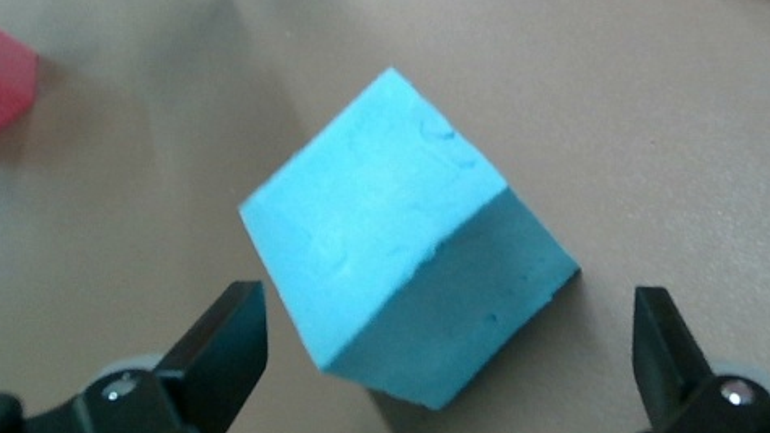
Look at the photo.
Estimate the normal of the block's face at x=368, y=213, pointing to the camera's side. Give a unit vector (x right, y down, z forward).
(-0.52, -0.36, -0.77)
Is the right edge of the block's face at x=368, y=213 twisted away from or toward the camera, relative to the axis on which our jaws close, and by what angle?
toward the camera by 23°
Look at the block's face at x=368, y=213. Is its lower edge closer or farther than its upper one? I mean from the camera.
closer
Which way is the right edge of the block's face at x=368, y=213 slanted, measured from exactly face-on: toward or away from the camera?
toward the camera
